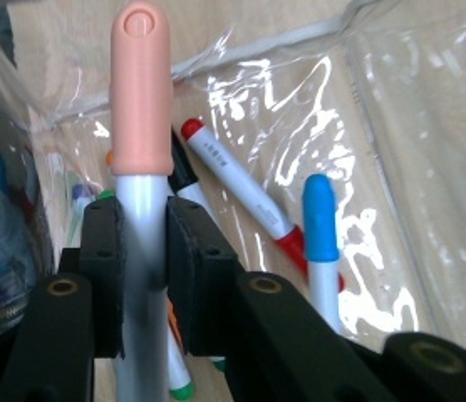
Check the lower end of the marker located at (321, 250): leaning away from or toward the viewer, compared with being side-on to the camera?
away
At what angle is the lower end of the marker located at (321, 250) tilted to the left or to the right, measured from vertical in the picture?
4 deg right
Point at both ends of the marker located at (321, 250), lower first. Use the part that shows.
(327, 329) and (316, 174)
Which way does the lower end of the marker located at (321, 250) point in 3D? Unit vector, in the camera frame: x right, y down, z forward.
[0.08, 0.99, 0.10]
